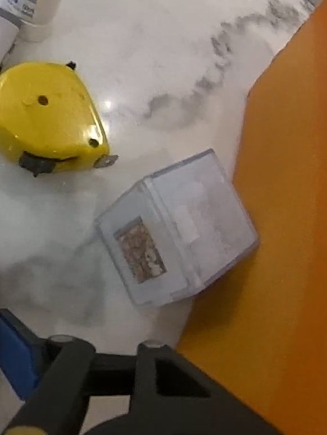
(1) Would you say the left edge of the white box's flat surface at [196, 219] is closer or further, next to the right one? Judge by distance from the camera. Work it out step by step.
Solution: Normal (right, down, forward): (0.52, -0.35, -0.78)
Result: Closer
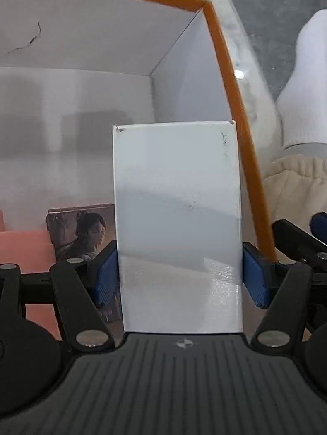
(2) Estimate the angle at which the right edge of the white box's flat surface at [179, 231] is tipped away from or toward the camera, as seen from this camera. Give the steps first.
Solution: Normal (right, down, forward): (-0.07, 0.08, -0.99)
Result: Toward the camera by 1 deg
